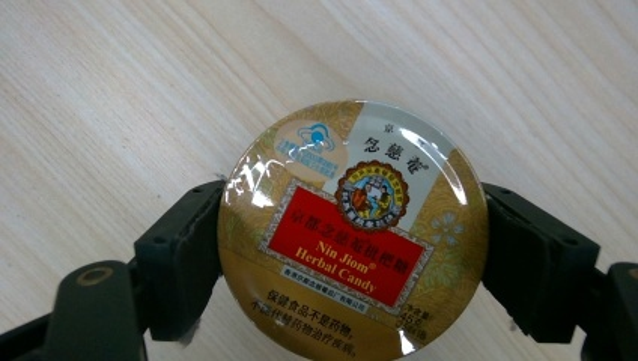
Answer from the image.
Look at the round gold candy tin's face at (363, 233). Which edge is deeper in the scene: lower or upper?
lower
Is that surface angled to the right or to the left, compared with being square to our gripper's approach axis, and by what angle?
left by 3°
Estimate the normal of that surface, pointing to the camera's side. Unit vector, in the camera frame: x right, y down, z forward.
(-0.04, 0.08, -1.00)
